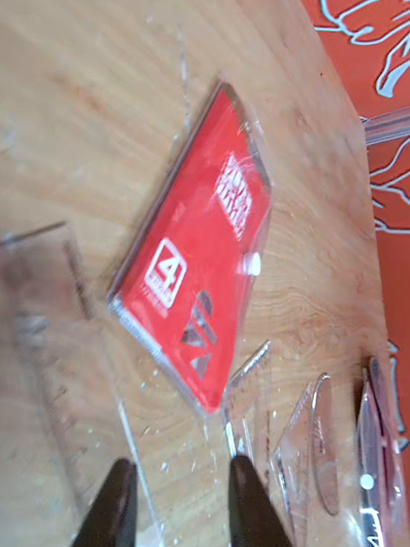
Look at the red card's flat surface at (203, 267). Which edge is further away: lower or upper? the upper edge
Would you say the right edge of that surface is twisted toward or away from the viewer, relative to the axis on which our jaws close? away from the viewer
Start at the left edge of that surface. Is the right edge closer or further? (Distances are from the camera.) further
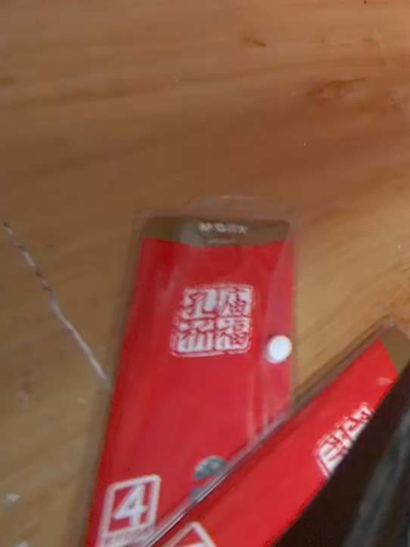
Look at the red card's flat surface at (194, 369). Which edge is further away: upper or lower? the upper edge
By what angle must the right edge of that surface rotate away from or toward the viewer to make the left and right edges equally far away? turn it toward the viewer by 6 degrees
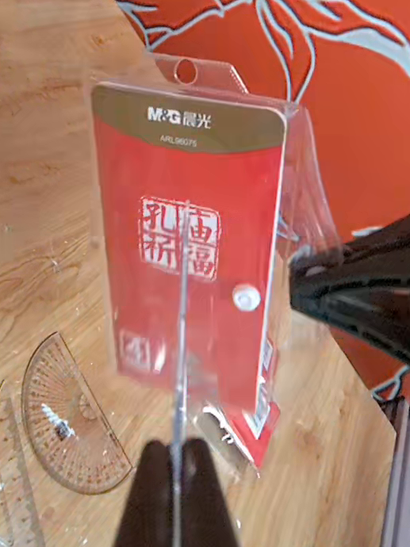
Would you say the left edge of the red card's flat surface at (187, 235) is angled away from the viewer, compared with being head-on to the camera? yep
